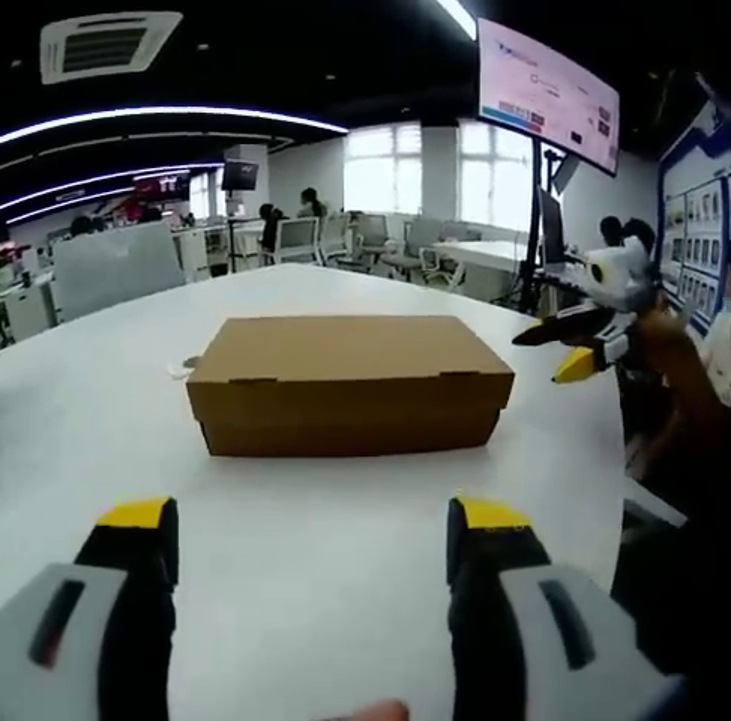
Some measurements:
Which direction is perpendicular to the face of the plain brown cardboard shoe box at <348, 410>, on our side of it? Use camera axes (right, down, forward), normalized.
x=0.14, y=0.50, z=-0.86
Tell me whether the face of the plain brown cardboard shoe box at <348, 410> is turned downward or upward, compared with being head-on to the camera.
Down
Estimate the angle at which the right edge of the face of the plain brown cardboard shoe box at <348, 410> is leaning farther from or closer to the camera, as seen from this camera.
Farther by 7°
